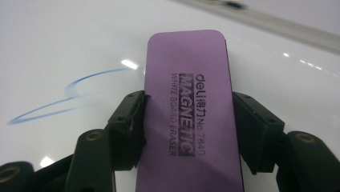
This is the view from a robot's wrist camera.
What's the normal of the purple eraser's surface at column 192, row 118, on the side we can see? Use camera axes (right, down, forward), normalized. x=-0.10, y=-0.32, z=-0.94
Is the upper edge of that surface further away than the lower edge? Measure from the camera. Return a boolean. true
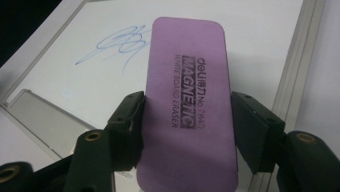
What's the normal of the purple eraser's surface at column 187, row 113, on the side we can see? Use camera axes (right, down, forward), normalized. x=0.00, y=-0.34, z=-0.94
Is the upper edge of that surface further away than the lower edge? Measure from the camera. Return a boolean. true
